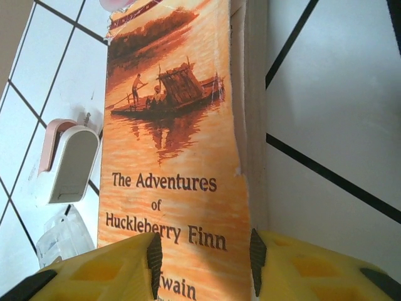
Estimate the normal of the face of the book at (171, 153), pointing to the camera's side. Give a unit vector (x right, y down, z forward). [-0.55, -0.08, -0.83]
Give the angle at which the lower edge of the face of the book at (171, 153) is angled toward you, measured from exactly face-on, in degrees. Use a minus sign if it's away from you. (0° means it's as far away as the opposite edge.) 5
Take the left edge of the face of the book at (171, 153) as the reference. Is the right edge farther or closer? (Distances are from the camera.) Closer
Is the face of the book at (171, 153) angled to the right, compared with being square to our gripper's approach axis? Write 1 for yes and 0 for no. 0
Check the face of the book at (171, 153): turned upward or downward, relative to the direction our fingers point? Upward
